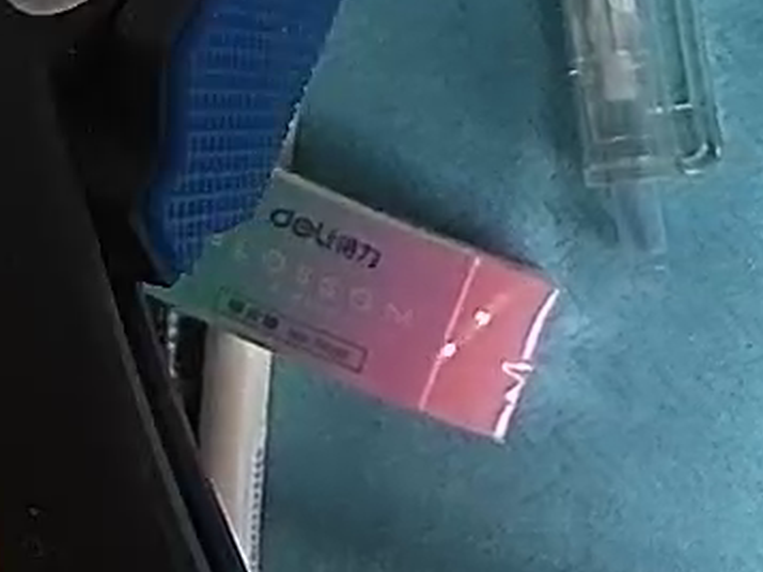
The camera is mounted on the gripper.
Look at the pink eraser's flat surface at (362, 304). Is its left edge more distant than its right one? yes
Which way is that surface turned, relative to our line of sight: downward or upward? downward
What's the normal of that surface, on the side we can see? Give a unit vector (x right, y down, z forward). [-0.15, 0.13, -0.98]
